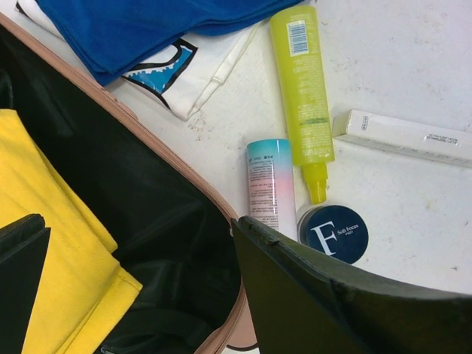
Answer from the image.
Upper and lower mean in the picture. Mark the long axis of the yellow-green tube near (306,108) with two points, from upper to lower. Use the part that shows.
(290,7) and (321,203)
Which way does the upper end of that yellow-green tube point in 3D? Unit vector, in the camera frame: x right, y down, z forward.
(-0.14, -0.99, 0.01)
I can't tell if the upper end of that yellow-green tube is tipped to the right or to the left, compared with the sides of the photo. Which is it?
Left
